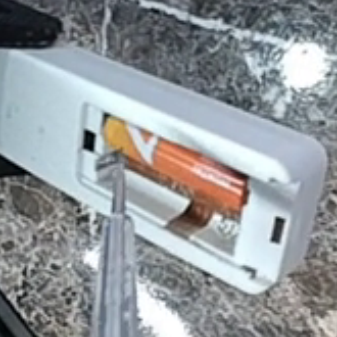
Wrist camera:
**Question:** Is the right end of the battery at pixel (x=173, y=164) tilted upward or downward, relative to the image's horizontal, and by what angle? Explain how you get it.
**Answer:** Ends: right (x=246, y=202); left (x=101, y=126)
Result: downward by 27°

